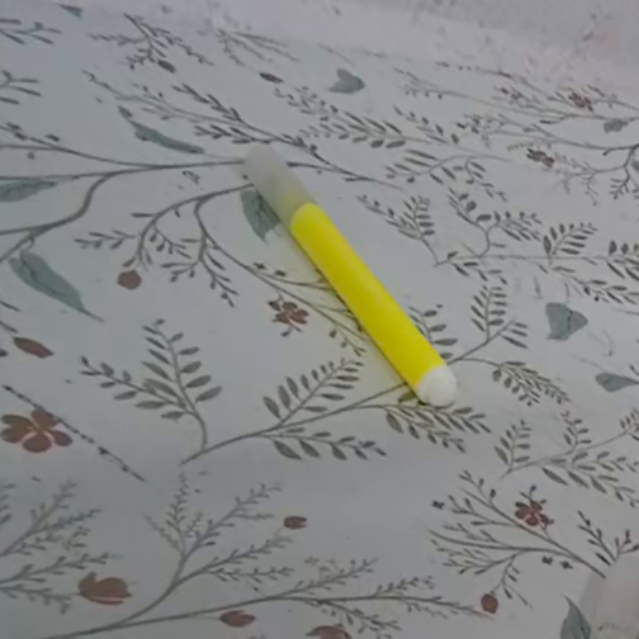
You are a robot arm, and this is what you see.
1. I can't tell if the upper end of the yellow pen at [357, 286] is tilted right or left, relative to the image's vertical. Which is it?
left
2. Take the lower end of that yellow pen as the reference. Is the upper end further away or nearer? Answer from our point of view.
further away
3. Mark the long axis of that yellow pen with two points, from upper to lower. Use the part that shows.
[249, 149] and [451, 406]
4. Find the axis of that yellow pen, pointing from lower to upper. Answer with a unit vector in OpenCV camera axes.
[-0.40, -0.56, 0.73]
